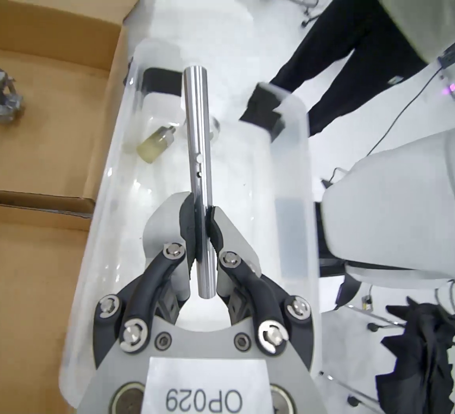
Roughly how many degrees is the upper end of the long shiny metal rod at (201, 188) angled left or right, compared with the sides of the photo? left by 2°
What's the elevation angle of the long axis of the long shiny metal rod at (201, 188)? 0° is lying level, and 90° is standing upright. 21°
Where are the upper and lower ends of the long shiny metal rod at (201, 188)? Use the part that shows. (196, 65) and (205, 298)
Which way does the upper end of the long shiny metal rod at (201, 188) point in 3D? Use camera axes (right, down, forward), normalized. (-0.02, -0.99, -0.15)
